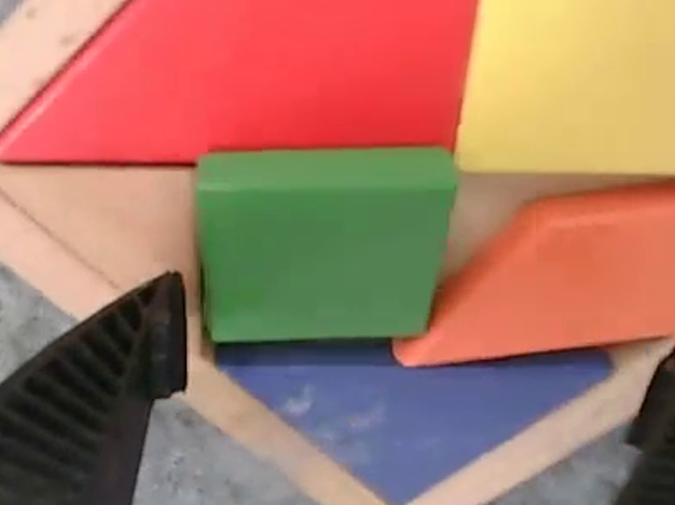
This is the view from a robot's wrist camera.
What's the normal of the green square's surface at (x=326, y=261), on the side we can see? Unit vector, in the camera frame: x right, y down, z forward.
[0.08, 0.64, -0.76]

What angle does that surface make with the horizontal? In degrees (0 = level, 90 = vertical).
9 deg

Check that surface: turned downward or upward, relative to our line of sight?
Down

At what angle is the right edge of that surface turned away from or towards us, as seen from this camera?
5 deg away

